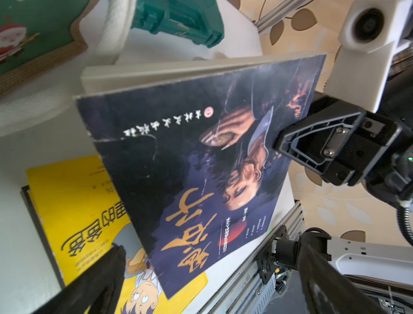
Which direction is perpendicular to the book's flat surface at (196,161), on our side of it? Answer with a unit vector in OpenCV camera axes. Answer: x=0.50, y=0.52, z=-0.69
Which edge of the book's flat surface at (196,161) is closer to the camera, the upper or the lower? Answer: The upper edge.
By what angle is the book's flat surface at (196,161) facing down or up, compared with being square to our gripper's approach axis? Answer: 11° down.
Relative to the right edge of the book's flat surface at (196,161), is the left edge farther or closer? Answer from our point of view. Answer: Closer.
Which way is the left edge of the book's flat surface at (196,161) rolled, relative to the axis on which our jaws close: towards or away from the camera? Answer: Towards the camera.
